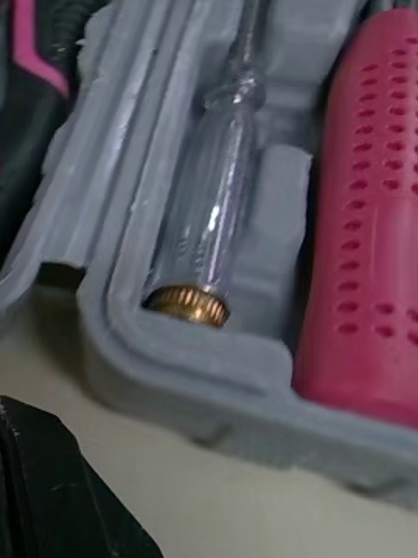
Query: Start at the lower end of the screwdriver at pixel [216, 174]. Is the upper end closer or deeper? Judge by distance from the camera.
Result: Deeper.
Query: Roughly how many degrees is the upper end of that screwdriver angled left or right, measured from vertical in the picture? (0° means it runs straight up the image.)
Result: Right by 14 deg.
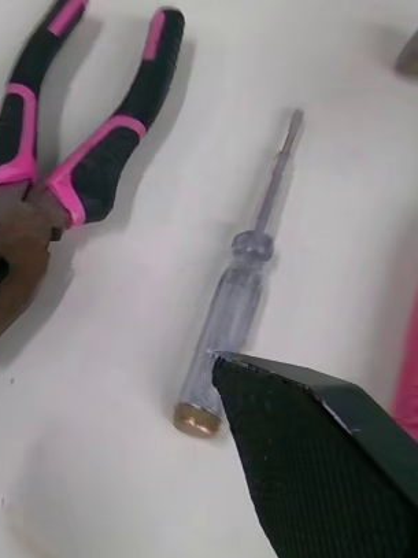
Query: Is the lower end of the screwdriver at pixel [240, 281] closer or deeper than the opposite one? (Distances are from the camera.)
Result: Closer.
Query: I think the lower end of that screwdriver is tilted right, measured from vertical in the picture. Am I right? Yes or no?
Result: No.
